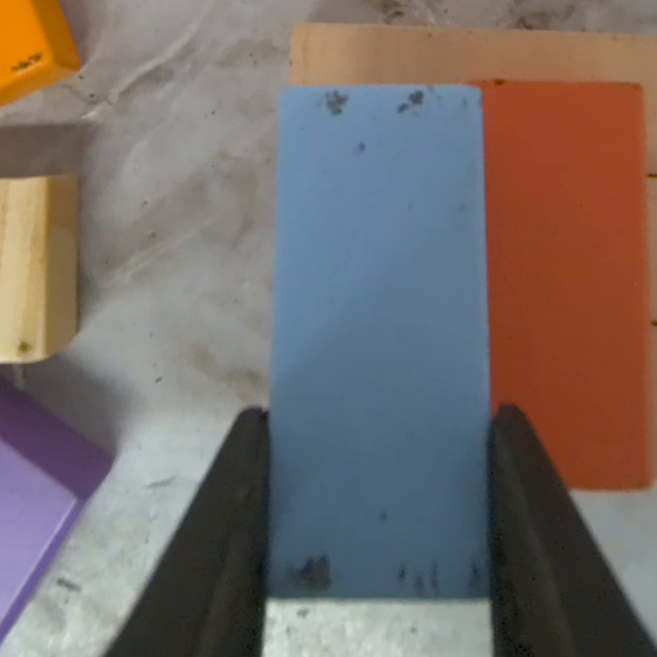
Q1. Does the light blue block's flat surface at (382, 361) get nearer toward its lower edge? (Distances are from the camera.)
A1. no

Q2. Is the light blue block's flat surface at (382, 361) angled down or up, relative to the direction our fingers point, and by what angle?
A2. 41 degrees up

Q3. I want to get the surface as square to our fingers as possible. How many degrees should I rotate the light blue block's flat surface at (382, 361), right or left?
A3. turn it 1 degree right

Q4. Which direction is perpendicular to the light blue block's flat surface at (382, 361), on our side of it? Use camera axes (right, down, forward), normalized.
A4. [-0.07, 0.11, -0.99]

